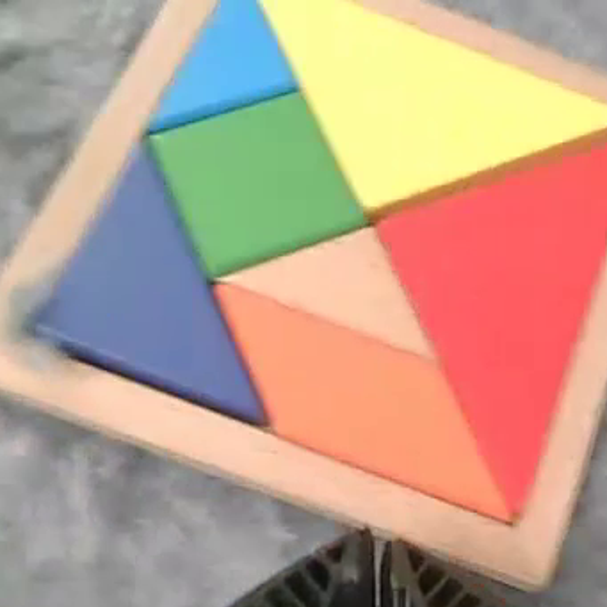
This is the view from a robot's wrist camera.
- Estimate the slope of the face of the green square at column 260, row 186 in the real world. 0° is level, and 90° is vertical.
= 3°
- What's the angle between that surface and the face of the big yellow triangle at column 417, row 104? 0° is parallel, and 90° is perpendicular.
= 1°
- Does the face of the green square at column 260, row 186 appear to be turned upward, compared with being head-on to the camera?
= yes
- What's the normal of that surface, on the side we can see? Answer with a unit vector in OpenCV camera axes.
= [-0.03, -0.44, -0.90]
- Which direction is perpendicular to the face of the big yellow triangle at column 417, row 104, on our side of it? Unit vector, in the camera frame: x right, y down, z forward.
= [-0.01, -0.43, -0.90]
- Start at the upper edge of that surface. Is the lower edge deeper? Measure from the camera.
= no
